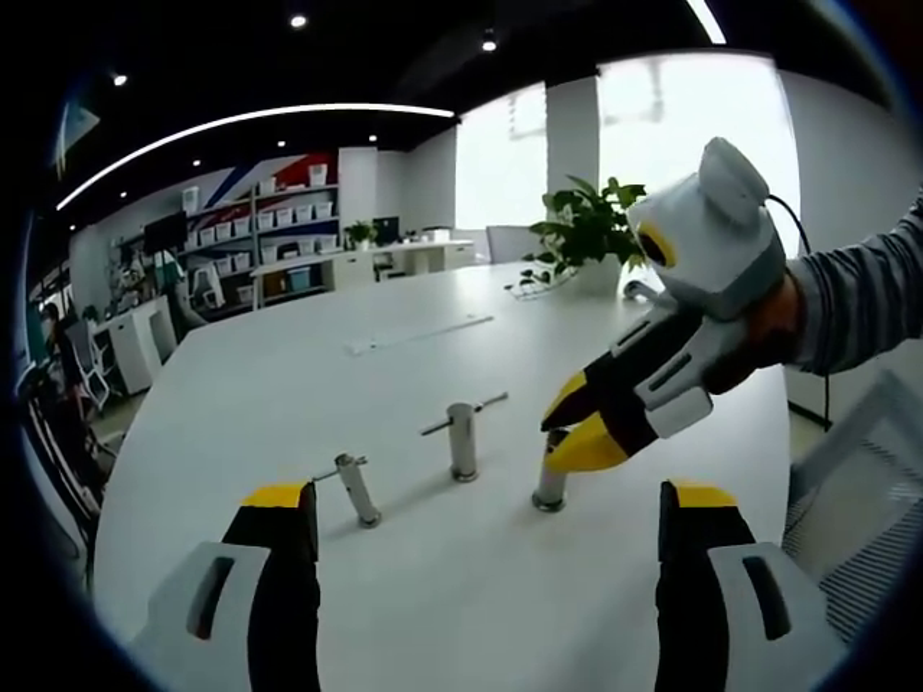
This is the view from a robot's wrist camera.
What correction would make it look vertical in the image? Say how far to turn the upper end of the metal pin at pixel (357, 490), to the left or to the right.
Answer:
Turn it right by 24°
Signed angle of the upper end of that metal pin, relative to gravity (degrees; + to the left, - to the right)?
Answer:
1
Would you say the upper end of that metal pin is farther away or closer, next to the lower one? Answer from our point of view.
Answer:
Closer
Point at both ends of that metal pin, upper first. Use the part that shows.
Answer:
(342, 453) and (374, 526)
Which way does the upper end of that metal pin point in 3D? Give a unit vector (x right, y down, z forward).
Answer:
[-0.06, -0.92, -0.38]
